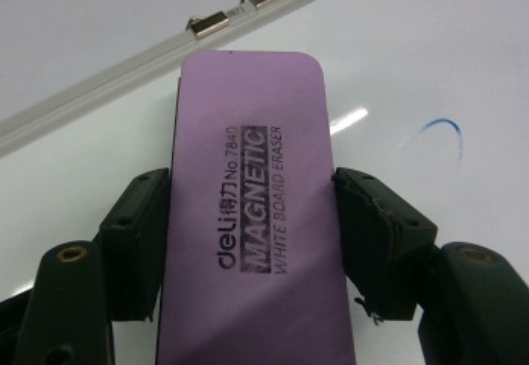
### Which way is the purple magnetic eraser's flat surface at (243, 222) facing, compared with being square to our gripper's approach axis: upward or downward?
up

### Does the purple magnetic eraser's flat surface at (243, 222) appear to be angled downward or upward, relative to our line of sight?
up

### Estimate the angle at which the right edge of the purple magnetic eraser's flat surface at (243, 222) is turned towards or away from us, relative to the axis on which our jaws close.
0°

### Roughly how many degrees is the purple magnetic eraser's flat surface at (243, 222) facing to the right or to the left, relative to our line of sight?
right by 4°

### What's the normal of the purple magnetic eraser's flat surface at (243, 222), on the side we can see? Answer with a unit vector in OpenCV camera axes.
(0.12, -0.35, -0.93)

